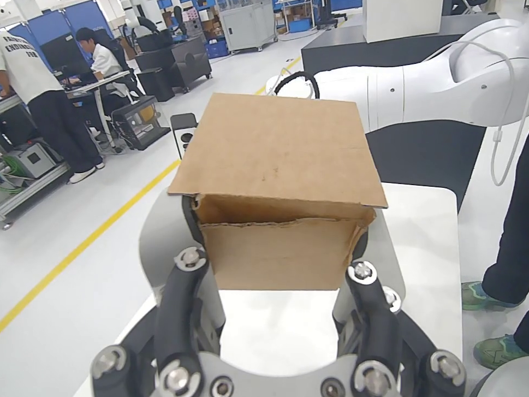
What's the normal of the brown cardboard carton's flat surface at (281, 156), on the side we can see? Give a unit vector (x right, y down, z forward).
(0.00, -0.66, -0.75)

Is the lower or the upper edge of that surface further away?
Upper.

